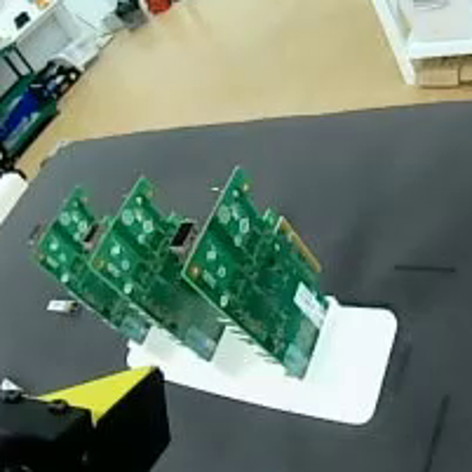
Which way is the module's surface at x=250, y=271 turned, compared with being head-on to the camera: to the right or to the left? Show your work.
Normal (right, down, forward): (0.77, 0.07, -0.63)
Result: right

